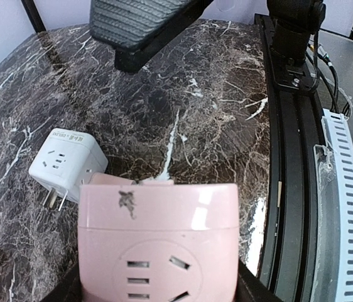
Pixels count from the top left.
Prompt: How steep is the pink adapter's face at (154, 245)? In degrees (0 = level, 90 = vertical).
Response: 20 degrees

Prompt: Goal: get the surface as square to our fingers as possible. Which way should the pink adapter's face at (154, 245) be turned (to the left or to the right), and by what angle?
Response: turn it 1 degree to the right

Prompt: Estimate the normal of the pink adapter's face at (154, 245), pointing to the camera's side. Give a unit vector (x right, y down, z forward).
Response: (0.06, -0.26, -0.96)

